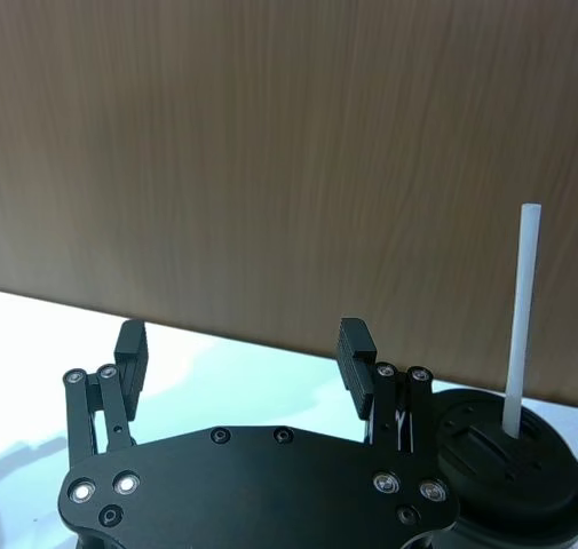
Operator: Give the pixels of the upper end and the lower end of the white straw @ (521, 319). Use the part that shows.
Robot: (532, 204) and (509, 436)
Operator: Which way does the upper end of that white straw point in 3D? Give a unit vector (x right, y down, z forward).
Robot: (-0.06, -0.95, -0.30)
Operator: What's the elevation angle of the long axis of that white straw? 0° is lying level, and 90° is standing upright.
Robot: 74°.
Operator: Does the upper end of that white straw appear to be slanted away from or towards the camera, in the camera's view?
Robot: Towards.
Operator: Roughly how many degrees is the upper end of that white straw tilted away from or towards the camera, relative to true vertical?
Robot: Away by 9°.
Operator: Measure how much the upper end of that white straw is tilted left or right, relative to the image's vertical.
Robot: Right by 6°.
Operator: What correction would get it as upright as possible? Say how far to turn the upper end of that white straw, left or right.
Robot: Turn it right by 14°.
